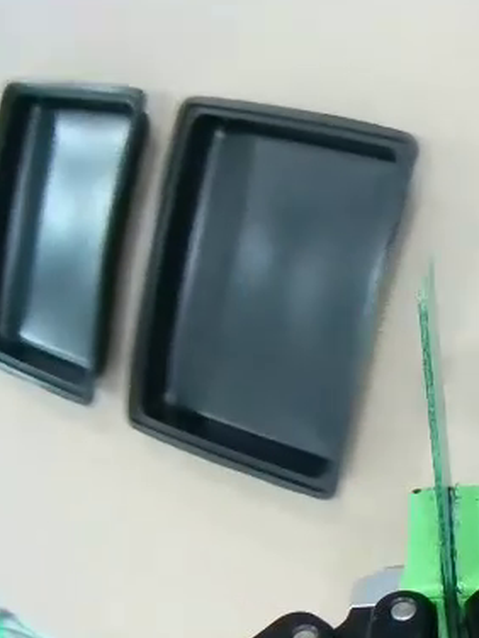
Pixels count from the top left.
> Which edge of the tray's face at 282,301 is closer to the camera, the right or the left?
right
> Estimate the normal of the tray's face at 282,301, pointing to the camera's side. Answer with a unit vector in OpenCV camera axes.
[-0.48, 0.08, -0.88]
